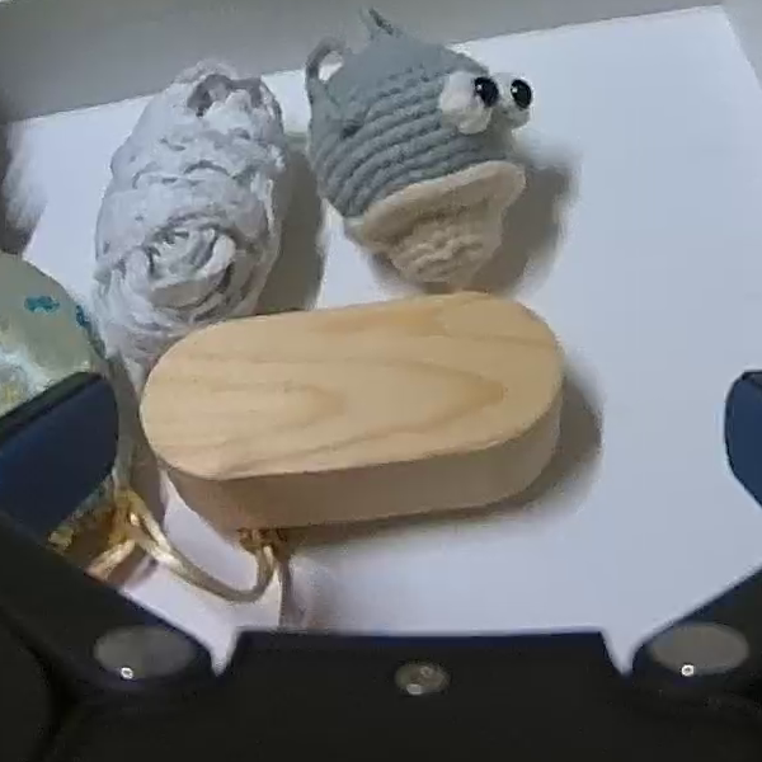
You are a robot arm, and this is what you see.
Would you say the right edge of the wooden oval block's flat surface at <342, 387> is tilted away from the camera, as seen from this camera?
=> no
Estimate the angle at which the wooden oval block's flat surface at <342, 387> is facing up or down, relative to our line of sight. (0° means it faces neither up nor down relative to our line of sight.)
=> up by 29 deg
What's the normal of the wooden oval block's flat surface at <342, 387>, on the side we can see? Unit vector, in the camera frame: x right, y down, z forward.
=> x=-0.11, y=-0.49, z=-0.86
